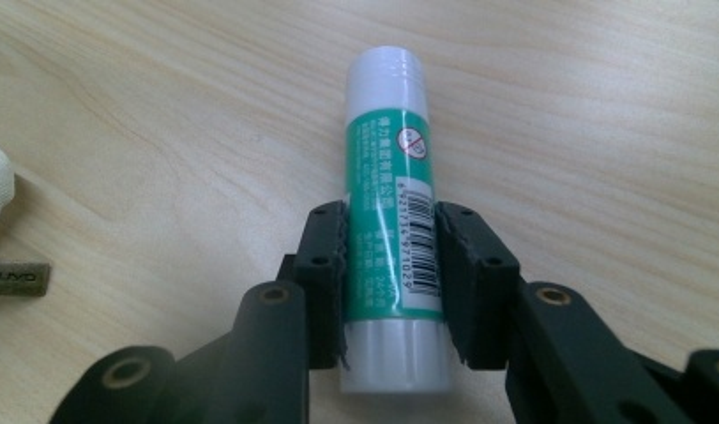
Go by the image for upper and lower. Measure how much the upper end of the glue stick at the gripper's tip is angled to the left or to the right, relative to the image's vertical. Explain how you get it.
Ends: upper x=383, y=47; lower x=396, y=391
Result: left by 2 degrees
